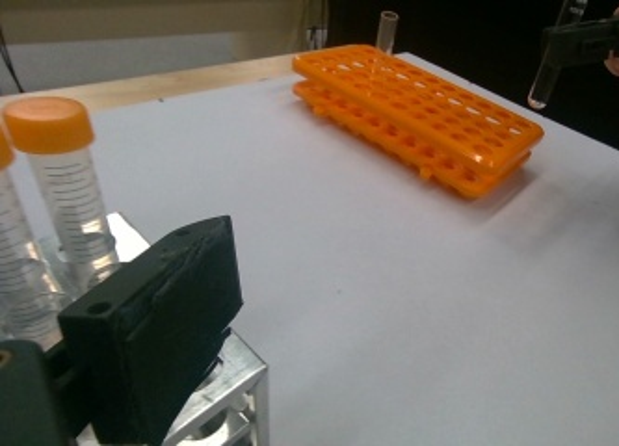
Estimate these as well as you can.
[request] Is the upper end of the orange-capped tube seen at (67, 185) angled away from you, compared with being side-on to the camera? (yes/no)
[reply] No.
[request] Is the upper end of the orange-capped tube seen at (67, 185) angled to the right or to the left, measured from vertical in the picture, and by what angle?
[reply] 16 deg to the left.
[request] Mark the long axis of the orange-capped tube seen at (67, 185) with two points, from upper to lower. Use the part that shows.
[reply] (41, 97) and (90, 266)
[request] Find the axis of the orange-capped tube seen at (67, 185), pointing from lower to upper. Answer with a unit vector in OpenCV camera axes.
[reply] [0.11, -0.78, -0.62]
